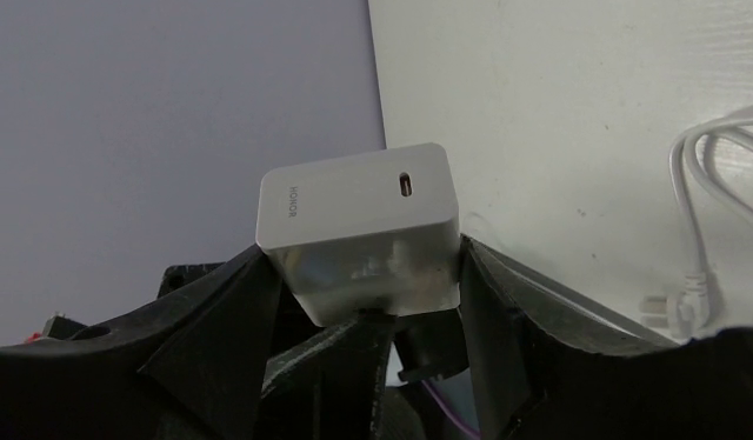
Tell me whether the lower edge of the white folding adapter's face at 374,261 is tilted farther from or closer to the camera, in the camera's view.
farther
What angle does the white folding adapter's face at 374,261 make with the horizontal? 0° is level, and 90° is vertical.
67 degrees
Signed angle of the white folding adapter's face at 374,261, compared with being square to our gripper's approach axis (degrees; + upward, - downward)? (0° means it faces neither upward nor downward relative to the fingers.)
0
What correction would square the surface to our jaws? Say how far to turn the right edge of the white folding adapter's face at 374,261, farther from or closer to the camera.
turn it closer to the camera by 4 degrees
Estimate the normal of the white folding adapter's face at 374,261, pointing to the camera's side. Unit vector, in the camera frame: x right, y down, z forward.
[0.04, 0.81, -0.59]
